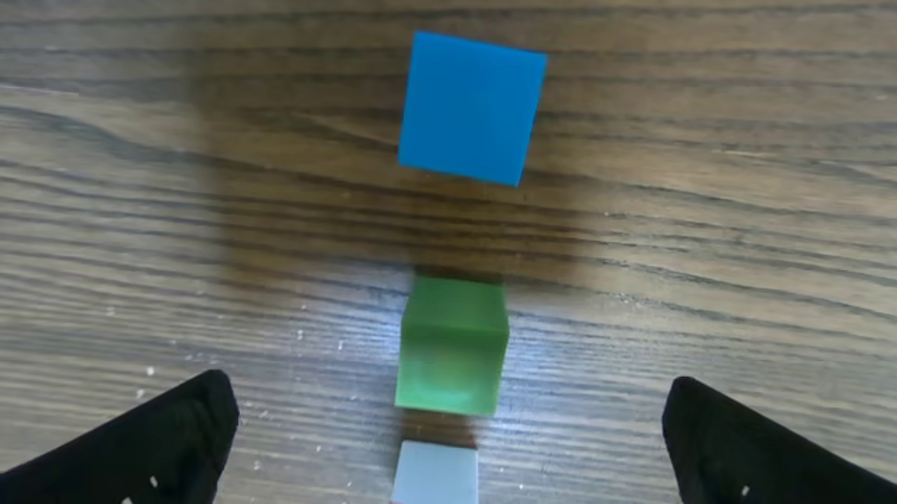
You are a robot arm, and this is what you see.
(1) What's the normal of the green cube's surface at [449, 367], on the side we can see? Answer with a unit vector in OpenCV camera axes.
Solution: [-0.04, 0.33, -0.94]
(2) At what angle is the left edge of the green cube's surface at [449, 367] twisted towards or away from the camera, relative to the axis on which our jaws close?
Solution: Away by 2°.
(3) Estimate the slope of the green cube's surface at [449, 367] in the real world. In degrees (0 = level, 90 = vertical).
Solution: 0°.
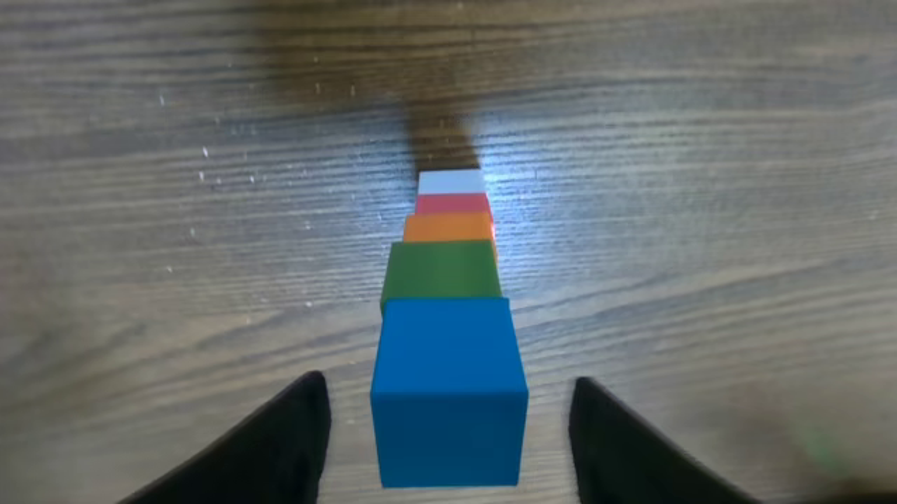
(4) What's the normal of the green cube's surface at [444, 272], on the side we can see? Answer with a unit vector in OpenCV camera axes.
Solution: [-0.04, -0.85, -0.52]
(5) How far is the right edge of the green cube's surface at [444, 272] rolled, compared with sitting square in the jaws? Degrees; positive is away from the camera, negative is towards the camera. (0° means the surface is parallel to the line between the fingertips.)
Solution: -3
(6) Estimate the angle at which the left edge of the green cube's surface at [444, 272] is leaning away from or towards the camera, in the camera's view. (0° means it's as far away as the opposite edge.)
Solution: Away by 5°.
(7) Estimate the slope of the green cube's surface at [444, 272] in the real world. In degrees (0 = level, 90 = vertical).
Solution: 87°.
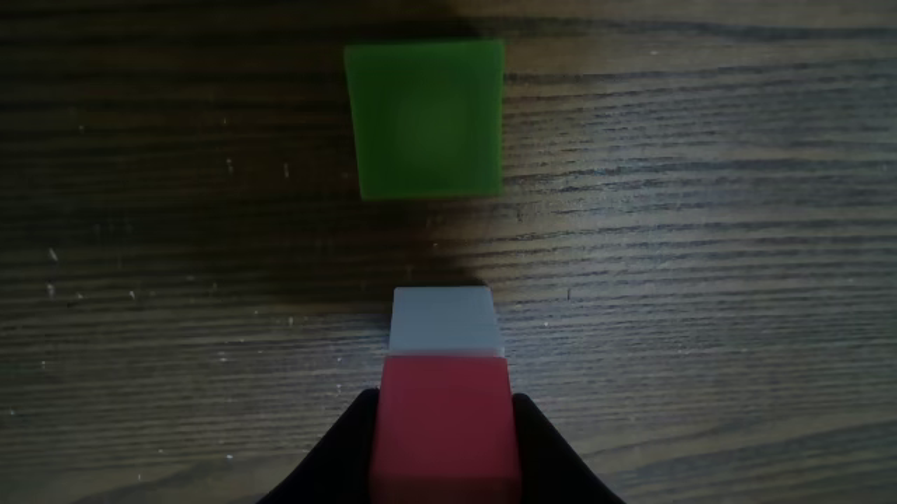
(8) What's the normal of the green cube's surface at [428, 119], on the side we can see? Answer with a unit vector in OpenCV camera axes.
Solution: [0.05, 0.44, -0.89]
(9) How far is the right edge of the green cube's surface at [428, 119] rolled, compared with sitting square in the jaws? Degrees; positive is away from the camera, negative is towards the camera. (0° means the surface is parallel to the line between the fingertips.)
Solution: 5
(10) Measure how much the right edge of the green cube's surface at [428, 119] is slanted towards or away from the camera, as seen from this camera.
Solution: Away by 1°.
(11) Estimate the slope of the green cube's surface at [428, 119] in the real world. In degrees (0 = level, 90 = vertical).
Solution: 1°.
